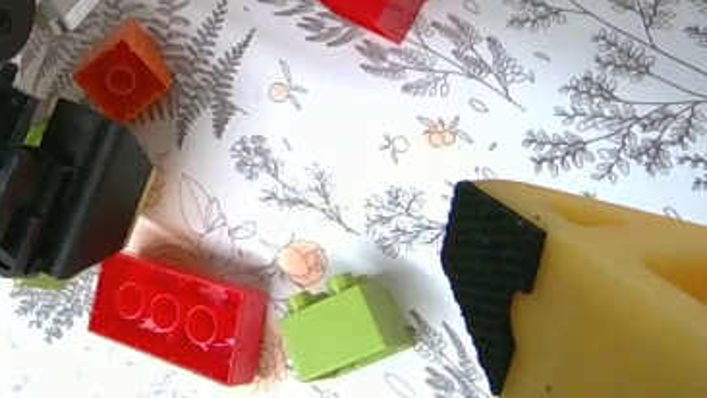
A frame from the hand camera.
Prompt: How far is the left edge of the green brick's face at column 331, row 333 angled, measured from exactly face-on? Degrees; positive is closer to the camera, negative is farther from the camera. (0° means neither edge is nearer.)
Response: -20

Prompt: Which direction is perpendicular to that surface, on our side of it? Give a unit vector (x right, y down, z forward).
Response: x=-0.32, y=-0.08, z=-0.94

